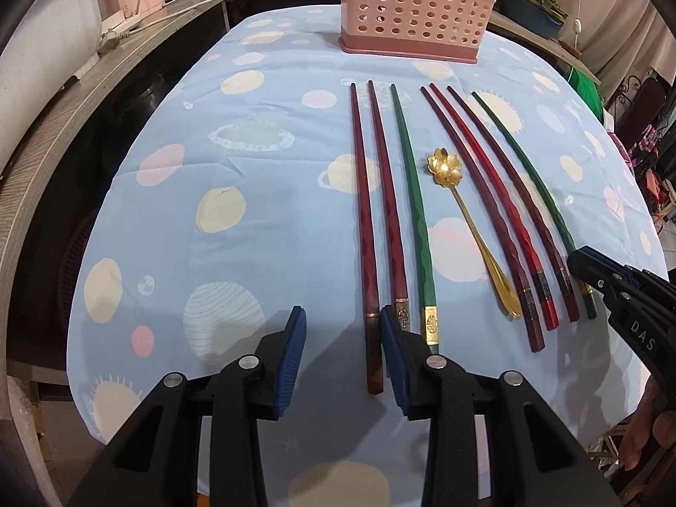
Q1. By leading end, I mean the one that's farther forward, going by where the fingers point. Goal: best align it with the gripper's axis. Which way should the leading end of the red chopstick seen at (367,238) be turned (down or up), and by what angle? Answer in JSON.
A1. {"turn": "down", "degrees": 50}

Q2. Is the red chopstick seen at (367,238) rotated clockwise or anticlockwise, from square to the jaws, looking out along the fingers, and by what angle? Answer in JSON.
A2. {"direction": "anticlockwise", "degrees": 2}

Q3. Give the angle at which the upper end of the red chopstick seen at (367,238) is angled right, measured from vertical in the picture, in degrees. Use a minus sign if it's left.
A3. -4

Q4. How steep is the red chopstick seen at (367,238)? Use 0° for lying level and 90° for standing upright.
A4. 0 degrees.

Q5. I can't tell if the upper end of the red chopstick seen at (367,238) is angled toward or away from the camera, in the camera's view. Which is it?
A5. Away.

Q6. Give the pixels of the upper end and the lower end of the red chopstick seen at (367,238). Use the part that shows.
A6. (352,83) and (375,394)

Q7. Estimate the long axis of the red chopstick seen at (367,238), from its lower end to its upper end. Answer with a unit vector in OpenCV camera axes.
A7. x=-0.02, y=-0.92, z=0.38

